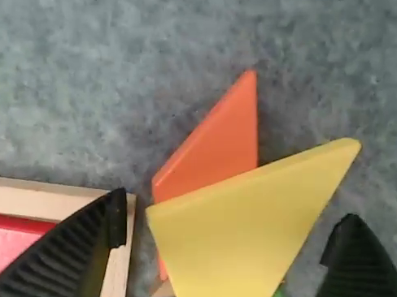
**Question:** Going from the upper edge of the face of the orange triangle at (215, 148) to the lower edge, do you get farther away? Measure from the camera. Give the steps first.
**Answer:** Normal (right, down, forward): x=0.11, y=0.21, z=-0.97
Result: Yes.

